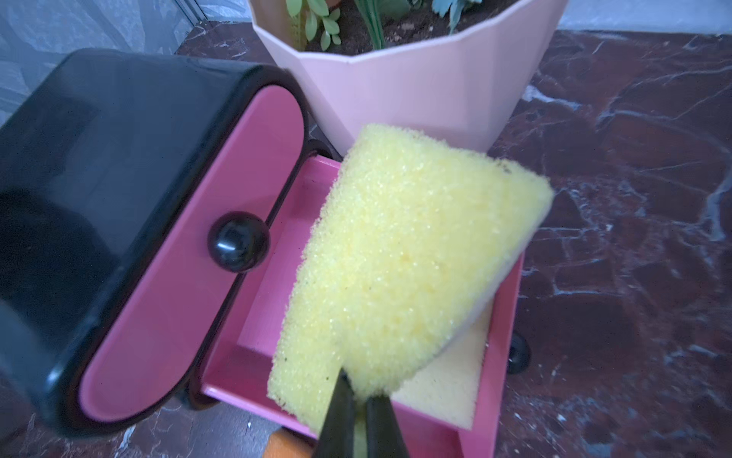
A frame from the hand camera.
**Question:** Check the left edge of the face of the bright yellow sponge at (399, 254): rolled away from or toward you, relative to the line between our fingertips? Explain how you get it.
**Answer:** Normal (right, down, forward): [-0.46, -0.31, -0.83]
Line between the fingertips: [1.00, 0.01, 0.03]
Result: away

